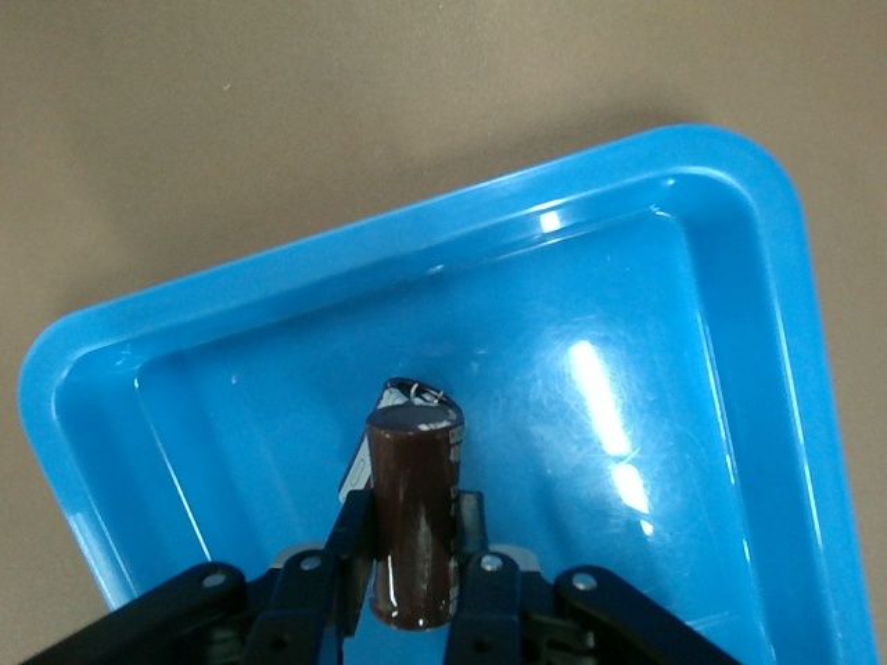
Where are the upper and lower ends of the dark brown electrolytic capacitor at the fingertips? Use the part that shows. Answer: x=416, y=402 and x=413, y=629
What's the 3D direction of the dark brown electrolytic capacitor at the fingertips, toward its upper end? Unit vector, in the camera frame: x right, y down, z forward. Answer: (0.02, -1.00, -0.09)
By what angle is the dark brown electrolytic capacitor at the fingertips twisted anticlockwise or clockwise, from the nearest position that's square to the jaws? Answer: Clockwise by 2°
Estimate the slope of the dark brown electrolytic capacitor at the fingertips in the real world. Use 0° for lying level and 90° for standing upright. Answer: 5°
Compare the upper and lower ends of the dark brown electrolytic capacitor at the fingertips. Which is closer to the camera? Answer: Upper
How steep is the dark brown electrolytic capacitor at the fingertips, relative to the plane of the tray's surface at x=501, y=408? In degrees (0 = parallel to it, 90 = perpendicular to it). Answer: 6°
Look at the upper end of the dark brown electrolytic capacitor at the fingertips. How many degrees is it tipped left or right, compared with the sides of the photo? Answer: Right by 1°
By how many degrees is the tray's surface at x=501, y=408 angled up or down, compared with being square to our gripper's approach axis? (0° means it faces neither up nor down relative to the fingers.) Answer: Down by 7°
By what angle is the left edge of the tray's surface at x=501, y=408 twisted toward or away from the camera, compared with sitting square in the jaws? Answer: Away by 3°
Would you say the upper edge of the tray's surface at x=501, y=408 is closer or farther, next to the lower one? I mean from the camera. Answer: Closer
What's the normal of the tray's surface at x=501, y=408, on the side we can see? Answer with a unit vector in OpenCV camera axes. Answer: (-0.05, 0.20, -0.98)
